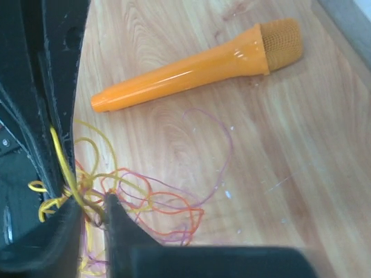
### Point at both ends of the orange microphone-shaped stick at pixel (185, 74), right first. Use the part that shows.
(301, 36) and (92, 105)

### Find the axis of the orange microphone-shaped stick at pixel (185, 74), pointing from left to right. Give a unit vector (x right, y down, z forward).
[0.93, -0.19, -0.32]

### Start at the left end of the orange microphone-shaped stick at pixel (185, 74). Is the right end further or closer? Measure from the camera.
closer

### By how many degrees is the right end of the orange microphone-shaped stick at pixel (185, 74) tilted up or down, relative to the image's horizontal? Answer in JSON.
{"direction": "up", "degrees": 18}

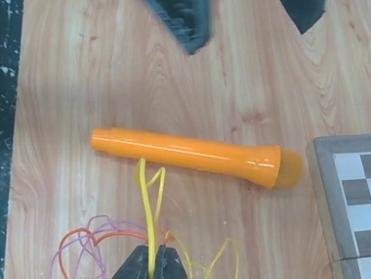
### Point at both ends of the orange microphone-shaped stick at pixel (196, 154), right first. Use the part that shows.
(302, 172) and (92, 136)

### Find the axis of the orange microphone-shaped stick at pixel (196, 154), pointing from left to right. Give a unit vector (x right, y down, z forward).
[0.99, 0.17, 0.00]

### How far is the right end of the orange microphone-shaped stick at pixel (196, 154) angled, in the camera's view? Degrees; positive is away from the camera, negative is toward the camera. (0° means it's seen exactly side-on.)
2

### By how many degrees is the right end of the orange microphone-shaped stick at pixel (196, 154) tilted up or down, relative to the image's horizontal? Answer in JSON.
{"direction": "down", "degrees": 10}

